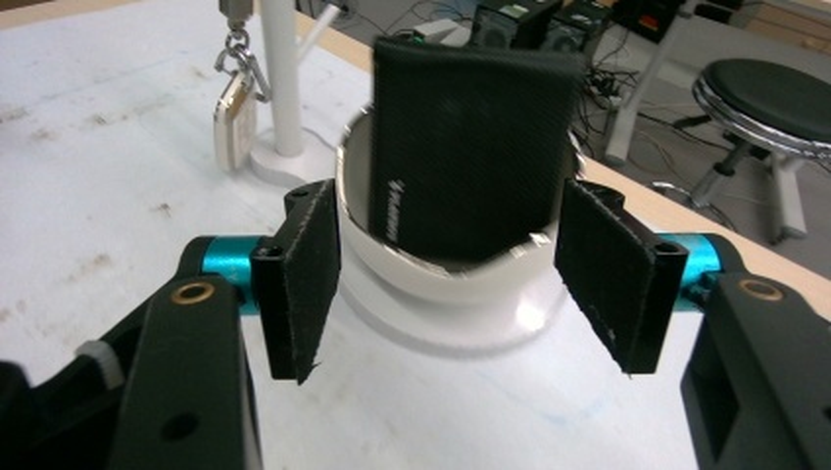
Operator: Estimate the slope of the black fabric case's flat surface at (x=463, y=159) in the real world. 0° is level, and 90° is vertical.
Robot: 67 degrees
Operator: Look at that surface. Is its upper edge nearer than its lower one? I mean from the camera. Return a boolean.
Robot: true
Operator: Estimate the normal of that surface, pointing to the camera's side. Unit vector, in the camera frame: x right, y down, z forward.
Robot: (-0.12, 0.40, -0.91)
